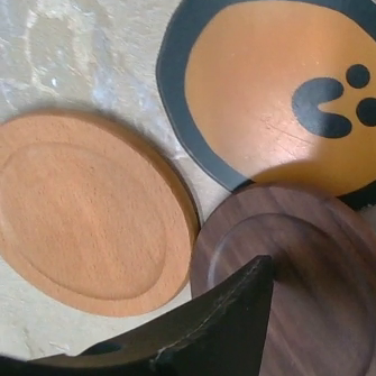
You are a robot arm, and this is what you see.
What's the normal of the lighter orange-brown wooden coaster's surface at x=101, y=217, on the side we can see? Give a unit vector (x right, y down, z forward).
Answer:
[-0.46, 0.42, -0.78]
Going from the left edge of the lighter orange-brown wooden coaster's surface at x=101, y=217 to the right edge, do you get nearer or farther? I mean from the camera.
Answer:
nearer
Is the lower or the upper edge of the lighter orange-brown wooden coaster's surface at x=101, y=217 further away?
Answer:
lower
